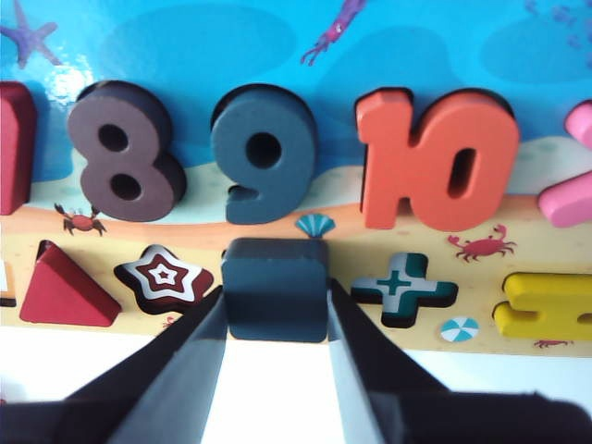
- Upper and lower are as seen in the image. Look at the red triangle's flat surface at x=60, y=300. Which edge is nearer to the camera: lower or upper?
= The upper edge.
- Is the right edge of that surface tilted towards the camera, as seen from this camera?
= Yes.
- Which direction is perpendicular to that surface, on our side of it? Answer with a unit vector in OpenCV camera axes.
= [-0.08, 0.57, -0.82]
